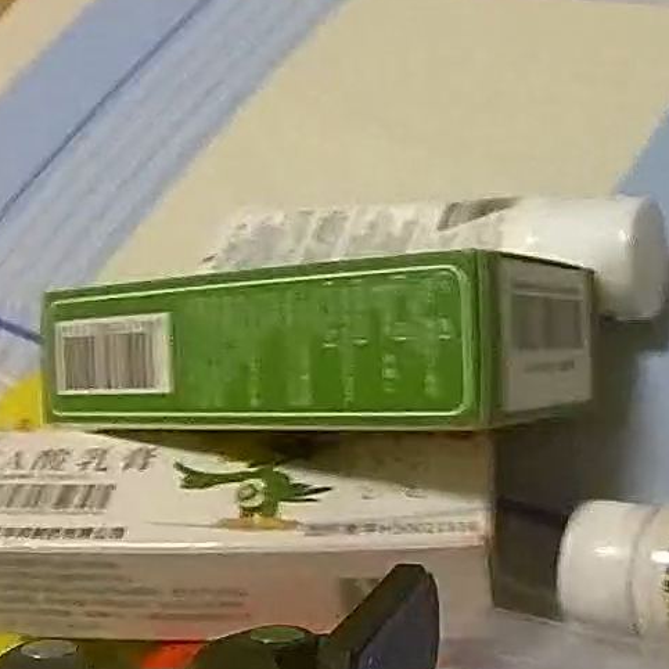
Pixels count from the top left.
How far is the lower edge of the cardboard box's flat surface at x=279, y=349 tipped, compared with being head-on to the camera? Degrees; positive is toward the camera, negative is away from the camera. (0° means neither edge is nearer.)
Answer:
0
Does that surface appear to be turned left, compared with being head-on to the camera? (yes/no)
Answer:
yes
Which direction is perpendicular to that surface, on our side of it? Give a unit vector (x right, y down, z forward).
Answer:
x=-0.58, y=-0.02, z=-0.81
